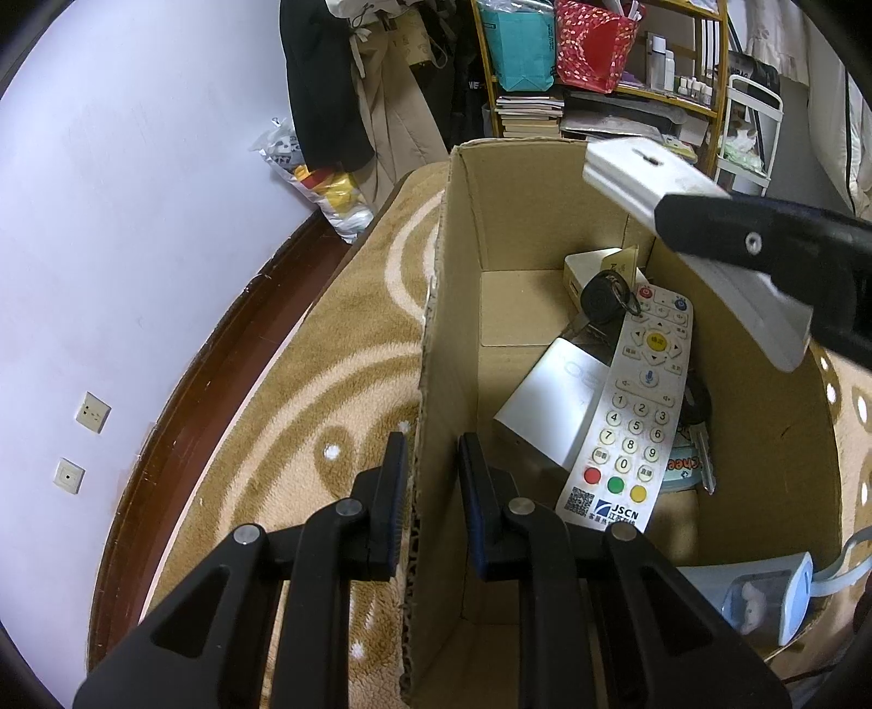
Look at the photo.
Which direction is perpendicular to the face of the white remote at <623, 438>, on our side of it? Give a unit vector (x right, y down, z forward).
(-0.21, -0.55, -0.81)
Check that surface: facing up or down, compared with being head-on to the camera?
Up.
